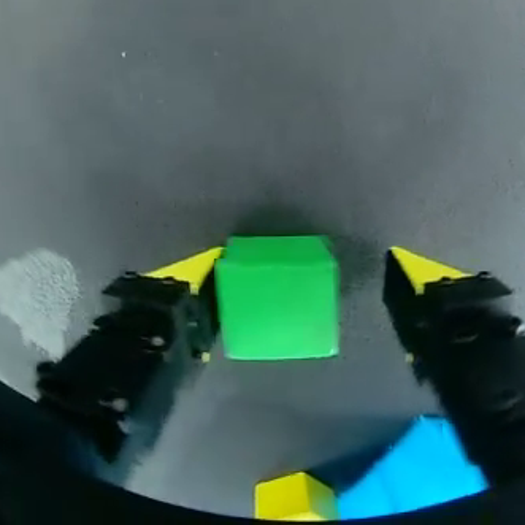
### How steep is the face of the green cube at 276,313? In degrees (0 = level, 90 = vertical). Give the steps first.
Normal (right, down, forward): [-0.04, 0.28, -0.96]
Up: [-0.05, 0.33, -0.94]
Result: 3 deg.

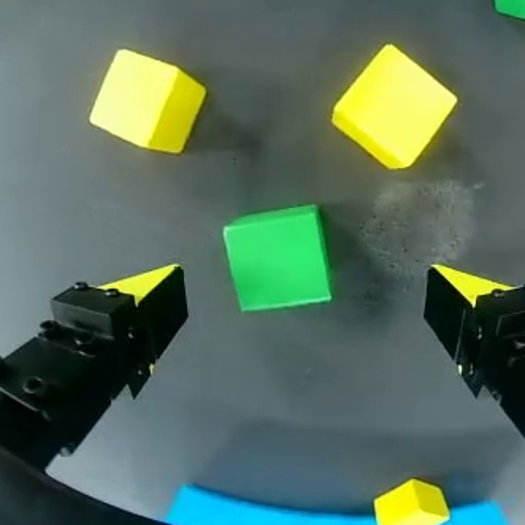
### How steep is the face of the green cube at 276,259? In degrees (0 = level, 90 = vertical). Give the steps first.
Normal (right, down, forward): [-0.25, 0.24, -0.94]
Up: [-0.22, 0.23, -0.95]
Result: 2 deg.

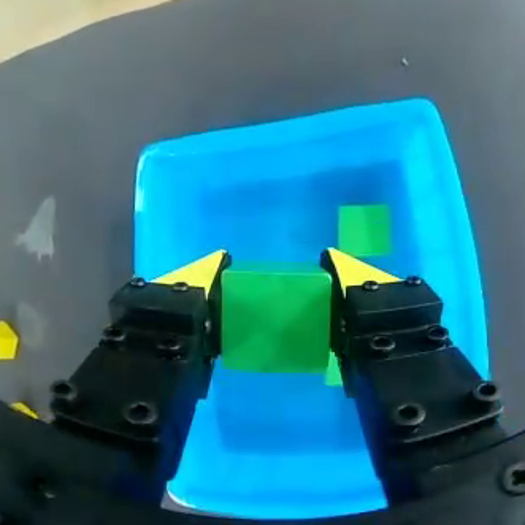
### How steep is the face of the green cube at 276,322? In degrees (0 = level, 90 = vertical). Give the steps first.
Normal (right, down, forward): [-0.13, 0.15, -0.98]
Up: [-0.25, -0.03, -0.97]
Result: 13 deg.

